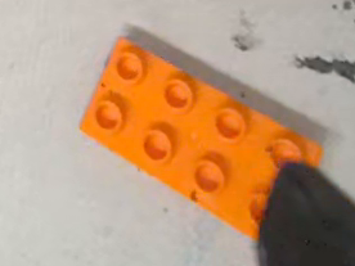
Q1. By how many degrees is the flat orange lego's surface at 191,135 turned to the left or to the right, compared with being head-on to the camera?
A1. 5° left

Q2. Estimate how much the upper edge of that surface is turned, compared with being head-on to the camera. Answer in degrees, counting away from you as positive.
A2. 3

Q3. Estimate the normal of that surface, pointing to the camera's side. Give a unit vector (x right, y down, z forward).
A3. x=-0.10, y=-0.06, z=-0.99

